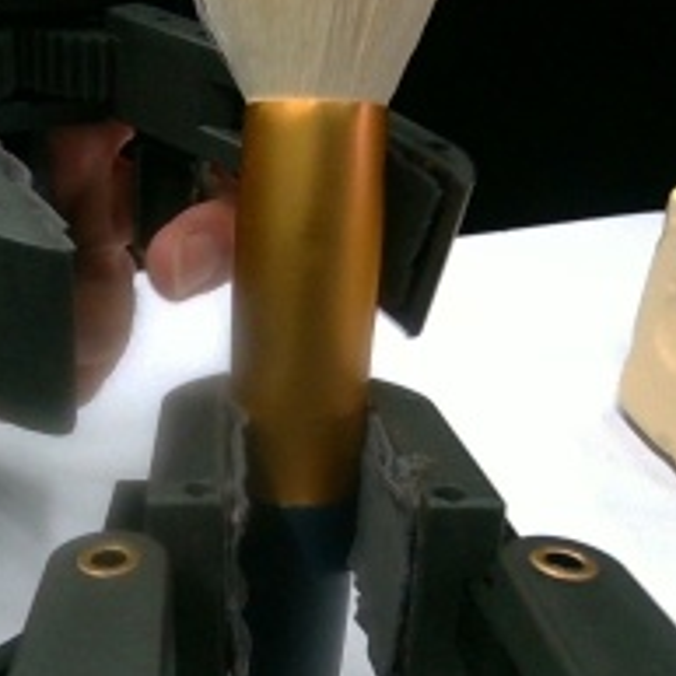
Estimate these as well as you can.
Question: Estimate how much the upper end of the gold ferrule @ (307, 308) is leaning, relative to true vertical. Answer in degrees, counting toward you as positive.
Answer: -22

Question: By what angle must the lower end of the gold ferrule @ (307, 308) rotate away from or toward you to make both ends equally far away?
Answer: Turn it 7 degrees toward me

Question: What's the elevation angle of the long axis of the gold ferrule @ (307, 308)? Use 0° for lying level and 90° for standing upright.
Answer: 68 degrees

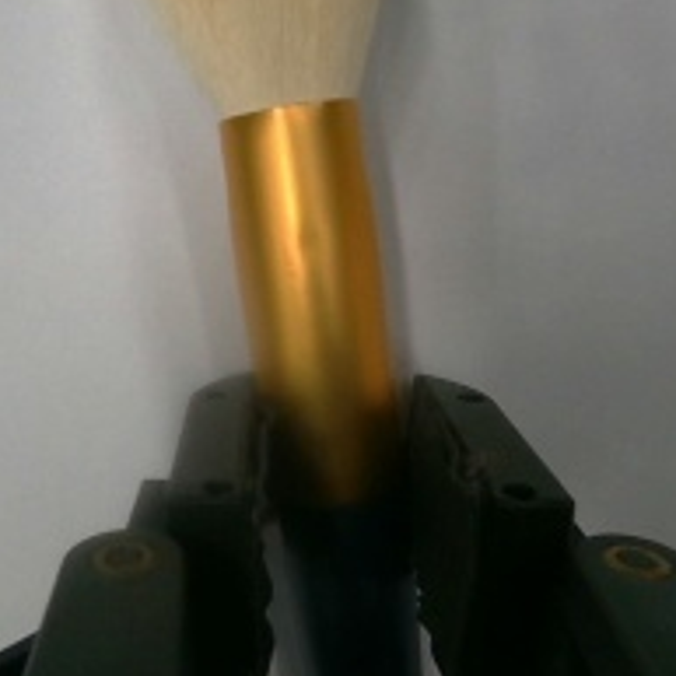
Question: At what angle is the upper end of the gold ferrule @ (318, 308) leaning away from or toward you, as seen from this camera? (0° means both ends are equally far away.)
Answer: 5 degrees toward

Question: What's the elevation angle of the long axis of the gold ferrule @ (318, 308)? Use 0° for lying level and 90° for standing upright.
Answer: 1 degree

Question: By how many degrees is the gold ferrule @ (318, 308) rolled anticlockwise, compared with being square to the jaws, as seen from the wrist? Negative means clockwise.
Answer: 11

